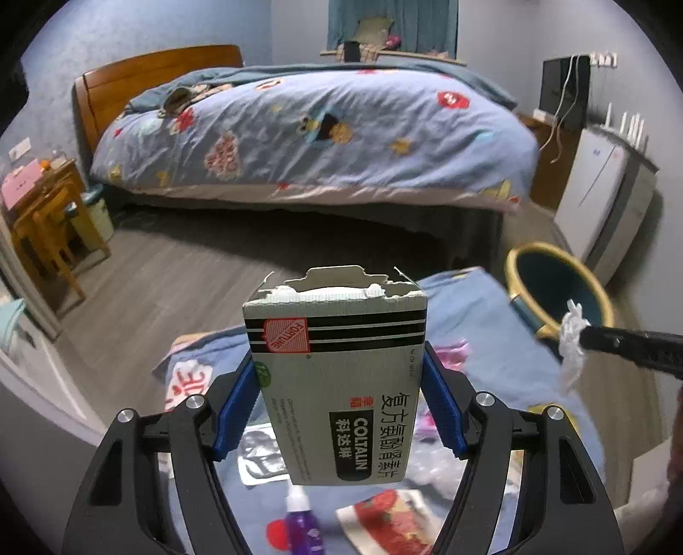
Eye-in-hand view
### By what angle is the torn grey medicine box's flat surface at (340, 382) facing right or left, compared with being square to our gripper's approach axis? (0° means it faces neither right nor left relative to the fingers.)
0°

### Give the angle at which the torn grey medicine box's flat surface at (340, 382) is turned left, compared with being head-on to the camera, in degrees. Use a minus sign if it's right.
-1

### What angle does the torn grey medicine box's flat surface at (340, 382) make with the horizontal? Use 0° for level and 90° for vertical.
55°

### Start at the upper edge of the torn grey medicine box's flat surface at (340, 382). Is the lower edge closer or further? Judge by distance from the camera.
further

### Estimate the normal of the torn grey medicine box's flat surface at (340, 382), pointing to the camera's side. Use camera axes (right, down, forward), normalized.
(0.02, 0.17, -0.99)

